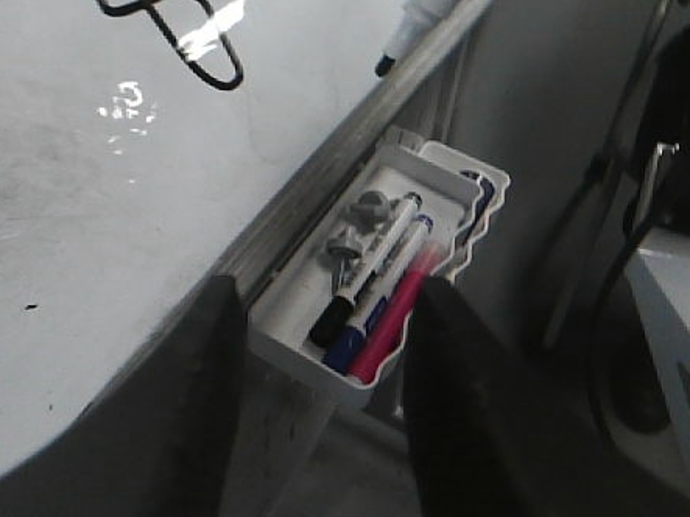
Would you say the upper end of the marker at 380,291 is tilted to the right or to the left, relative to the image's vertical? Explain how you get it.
Ends: upper 428,216; lower 331,368
Result: Right
